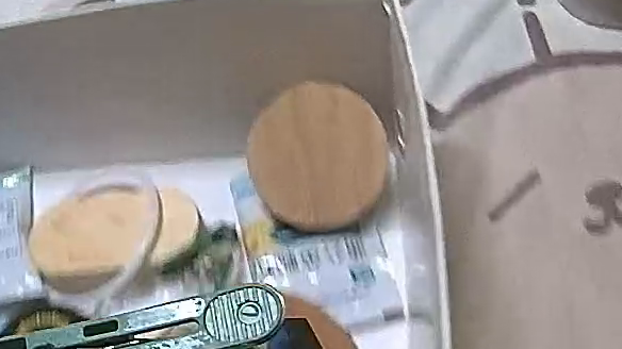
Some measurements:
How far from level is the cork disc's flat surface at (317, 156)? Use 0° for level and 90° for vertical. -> 42 degrees
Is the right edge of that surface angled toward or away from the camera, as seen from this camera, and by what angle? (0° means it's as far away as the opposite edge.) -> 5 degrees toward
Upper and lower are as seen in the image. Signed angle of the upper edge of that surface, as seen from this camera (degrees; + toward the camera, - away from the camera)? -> 8
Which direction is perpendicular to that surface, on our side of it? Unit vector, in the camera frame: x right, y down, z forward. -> x=-0.10, y=0.16, z=-0.98
